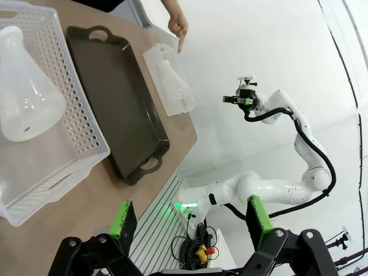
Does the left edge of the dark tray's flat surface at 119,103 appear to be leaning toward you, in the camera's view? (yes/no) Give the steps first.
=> Normal (right, down, forward): x=0.88, y=-0.30, z=-0.36
Result: yes
